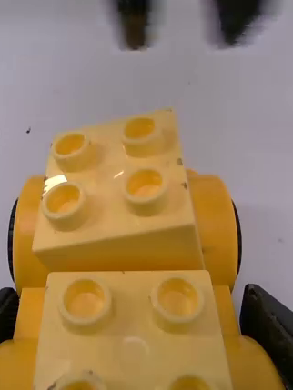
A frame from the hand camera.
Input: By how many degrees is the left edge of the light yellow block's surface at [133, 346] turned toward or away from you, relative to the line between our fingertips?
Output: 1 degree away
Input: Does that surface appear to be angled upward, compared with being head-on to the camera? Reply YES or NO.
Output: YES
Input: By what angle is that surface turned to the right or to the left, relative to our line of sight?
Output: 2 degrees left
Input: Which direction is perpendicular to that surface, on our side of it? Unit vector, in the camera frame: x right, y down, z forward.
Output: (0.00, -0.65, -0.76)
